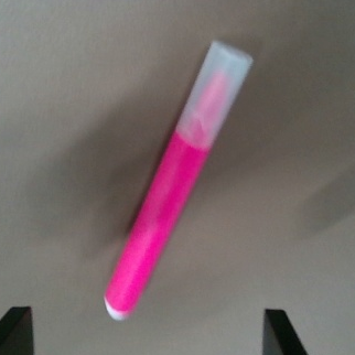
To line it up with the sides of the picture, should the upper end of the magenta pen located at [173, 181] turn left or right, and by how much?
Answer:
turn it 25 deg left
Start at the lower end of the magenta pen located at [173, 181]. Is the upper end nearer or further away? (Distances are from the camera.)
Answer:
nearer
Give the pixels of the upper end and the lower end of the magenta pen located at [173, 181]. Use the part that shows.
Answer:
[234, 48] and [111, 317]
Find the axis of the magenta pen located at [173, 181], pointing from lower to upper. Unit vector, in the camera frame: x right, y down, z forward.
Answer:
x=0.38, y=-0.82, z=-0.43
